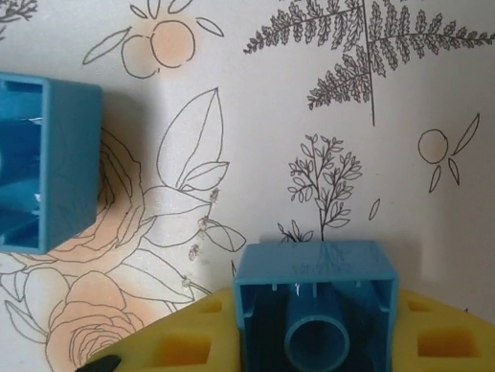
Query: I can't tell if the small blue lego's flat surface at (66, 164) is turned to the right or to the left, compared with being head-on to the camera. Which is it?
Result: to the right
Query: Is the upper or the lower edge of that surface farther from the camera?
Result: the lower edge
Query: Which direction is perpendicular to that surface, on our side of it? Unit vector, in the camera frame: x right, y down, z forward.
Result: (0.99, 0.12, -0.12)
